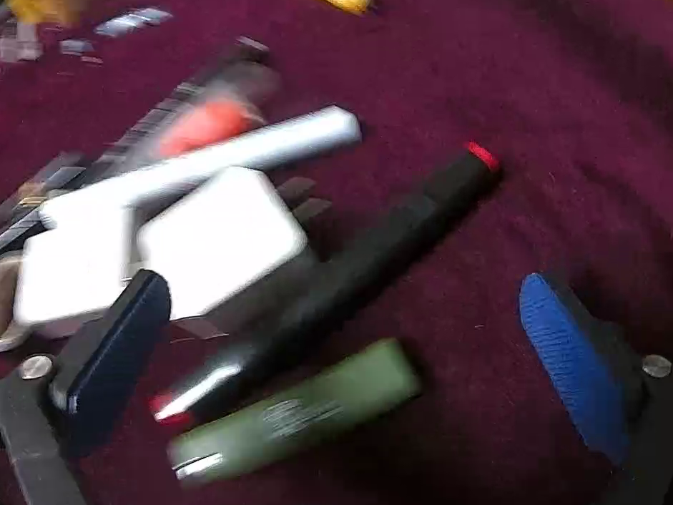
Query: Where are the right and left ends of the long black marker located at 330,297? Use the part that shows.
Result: 488,151 and 163,428
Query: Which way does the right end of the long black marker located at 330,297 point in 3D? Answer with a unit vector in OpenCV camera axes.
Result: (0.75, -0.66, 0.06)
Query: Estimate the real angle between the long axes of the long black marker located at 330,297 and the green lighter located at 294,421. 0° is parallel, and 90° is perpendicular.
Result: 13 degrees.
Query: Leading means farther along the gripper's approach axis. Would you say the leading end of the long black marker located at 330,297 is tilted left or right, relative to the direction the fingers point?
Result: Right.
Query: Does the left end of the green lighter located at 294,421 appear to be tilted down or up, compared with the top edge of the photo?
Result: Down.
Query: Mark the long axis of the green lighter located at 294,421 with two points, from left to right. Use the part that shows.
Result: 173,467 and 410,363
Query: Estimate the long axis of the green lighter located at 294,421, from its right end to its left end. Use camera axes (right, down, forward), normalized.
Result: (-0.87, 0.49, 0.03)
